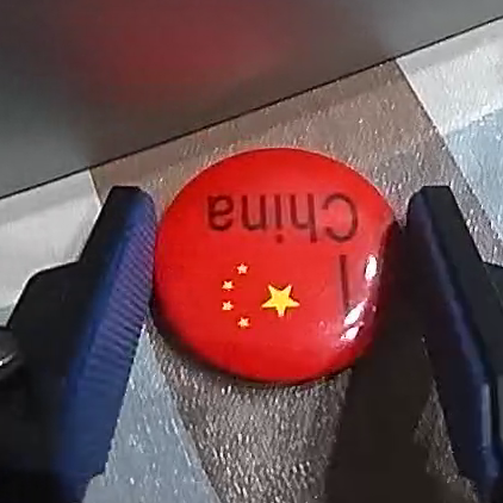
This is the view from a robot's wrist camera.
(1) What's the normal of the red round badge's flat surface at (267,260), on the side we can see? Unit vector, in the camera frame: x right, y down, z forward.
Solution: x=-0.08, y=-0.36, z=-0.93
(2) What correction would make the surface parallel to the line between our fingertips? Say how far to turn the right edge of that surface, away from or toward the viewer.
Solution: Turn it 3 degrees away from the viewer
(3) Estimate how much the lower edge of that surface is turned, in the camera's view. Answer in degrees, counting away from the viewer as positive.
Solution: -20
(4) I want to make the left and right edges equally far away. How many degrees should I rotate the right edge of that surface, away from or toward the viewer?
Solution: Turn it 4 degrees away from the viewer
